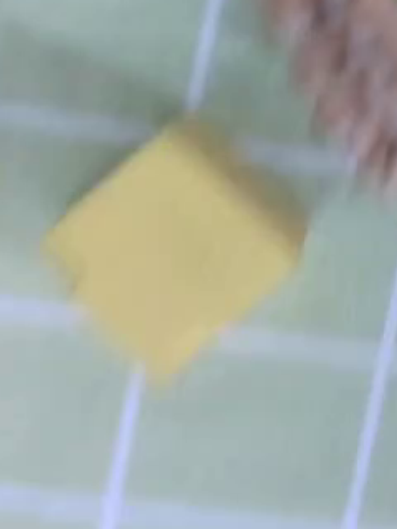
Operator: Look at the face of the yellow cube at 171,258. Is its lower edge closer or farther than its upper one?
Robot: farther
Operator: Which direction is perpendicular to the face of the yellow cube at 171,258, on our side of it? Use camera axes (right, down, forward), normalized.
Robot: [-0.10, 0.27, -0.96]
